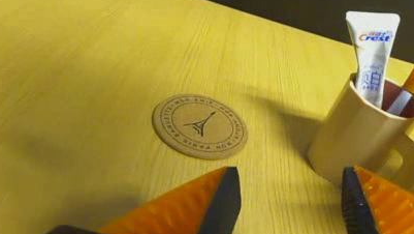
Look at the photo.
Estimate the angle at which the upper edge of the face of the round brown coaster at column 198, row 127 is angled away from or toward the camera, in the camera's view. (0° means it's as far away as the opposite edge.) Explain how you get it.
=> Normal (right, down, forward): (0.25, -0.70, -0.67)
Result: away by 44 degrees
